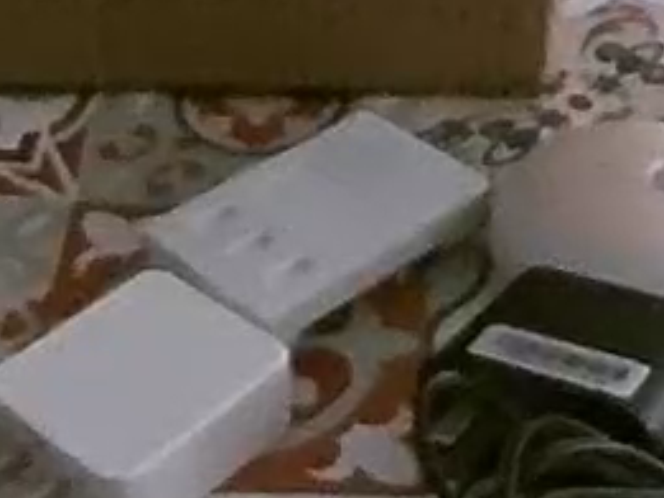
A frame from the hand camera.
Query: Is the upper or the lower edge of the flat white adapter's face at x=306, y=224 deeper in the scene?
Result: The upper edge.
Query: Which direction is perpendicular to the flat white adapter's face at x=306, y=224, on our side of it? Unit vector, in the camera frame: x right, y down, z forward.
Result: x=-0.04, y=-0.76, z=-0.65
